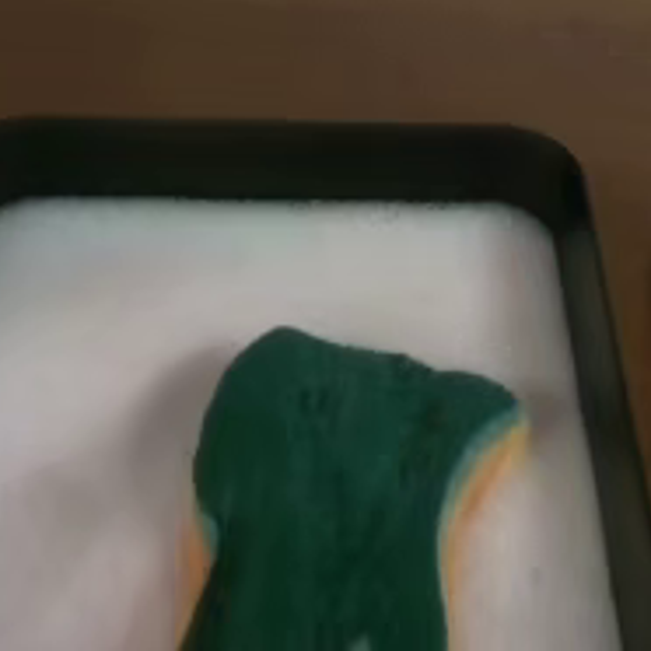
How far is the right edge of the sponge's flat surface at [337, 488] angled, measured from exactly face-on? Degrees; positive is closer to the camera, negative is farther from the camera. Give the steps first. Normal (right, down, forward): x=-0.07, y=-0.67, z=-0.74
Result: 5
